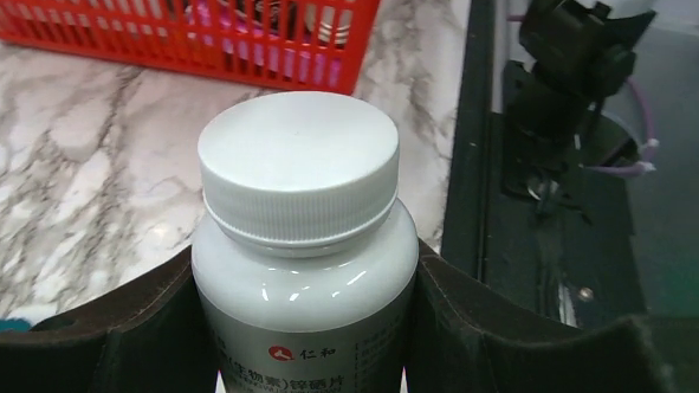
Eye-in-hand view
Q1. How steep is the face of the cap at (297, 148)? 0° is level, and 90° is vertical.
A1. 15°

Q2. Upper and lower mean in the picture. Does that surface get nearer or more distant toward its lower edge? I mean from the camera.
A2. Nearer

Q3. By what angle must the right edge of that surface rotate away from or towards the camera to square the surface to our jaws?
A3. 0°

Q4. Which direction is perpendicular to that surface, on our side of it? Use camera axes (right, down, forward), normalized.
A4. x=0.01, y=-0.79, z=-0.61

